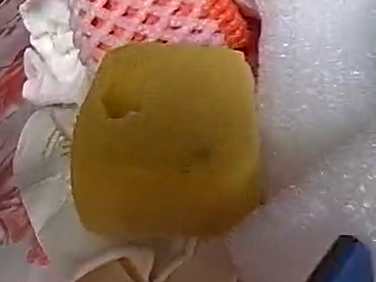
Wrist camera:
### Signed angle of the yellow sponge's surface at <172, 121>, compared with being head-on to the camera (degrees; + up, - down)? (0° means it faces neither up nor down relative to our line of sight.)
54

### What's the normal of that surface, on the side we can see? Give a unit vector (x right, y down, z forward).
(-0.02, -0.79, -0.62)

